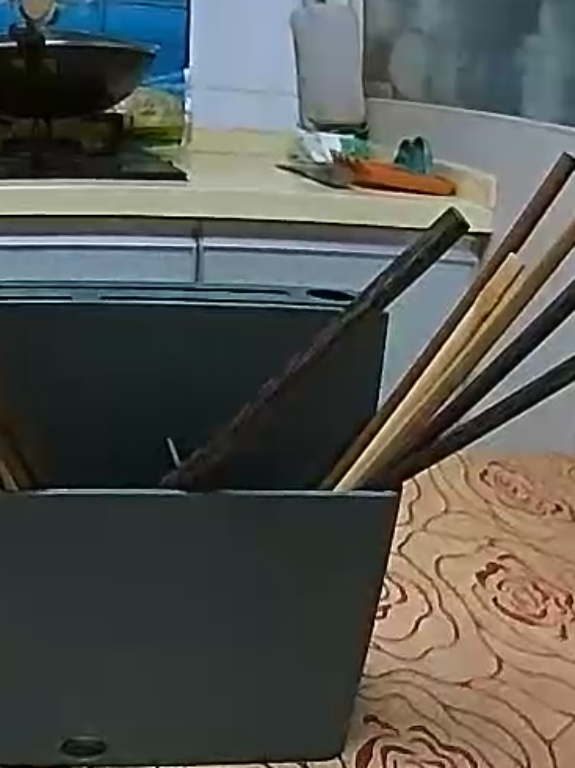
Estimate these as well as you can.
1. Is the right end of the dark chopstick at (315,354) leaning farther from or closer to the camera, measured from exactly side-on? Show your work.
Ends: right (459,211); left (167,495)
Axis, left to right (right, down, forward): x=0.67, y=-0.64, z=-0.38
Result: closer to the camera
